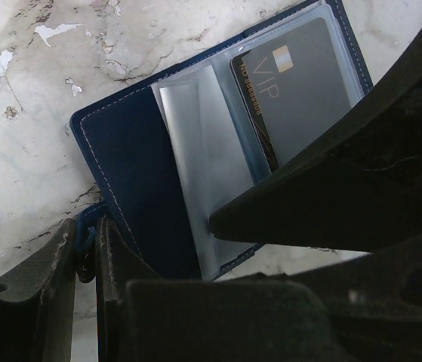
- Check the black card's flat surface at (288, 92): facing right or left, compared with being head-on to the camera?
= right
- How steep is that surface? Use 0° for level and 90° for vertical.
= 3 degrees
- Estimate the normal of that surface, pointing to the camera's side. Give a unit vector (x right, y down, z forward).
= [0.53, 0.02, -0.85]
